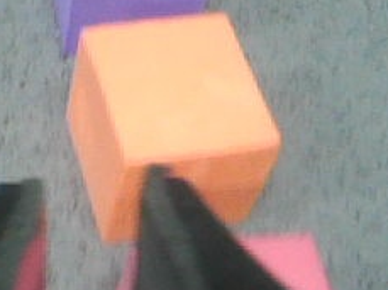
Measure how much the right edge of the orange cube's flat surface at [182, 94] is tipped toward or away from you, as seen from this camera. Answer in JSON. {"direction": "away", "degrees": 13}
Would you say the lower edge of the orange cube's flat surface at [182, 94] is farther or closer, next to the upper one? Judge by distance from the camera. closer
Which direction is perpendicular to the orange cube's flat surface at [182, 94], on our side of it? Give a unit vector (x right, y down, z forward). [0.19, -0.55, -0.81]
